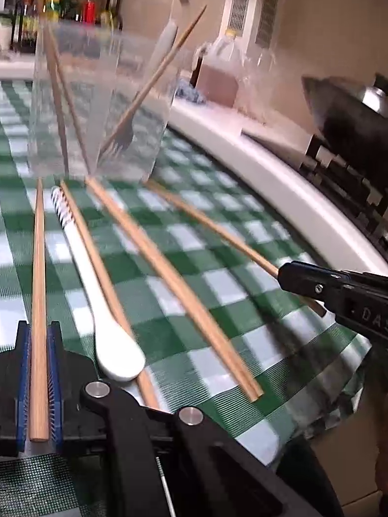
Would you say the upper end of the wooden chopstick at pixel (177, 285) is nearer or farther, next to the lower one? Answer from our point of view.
Farther.
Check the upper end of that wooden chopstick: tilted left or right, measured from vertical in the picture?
Left.
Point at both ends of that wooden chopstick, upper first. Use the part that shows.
(86, 178) and (256, 399)
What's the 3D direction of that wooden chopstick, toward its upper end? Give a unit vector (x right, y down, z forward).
(-0.61, -0.66, 0.43)
